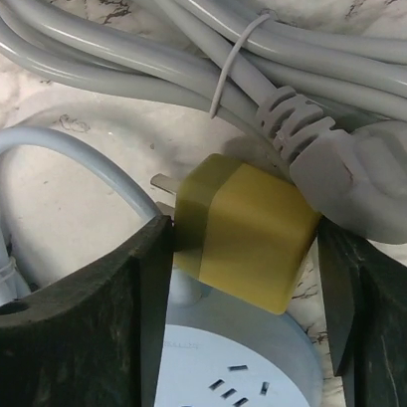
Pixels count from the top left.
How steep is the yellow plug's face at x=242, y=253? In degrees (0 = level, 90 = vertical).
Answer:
7°
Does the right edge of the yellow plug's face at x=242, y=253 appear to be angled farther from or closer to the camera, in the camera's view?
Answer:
closer
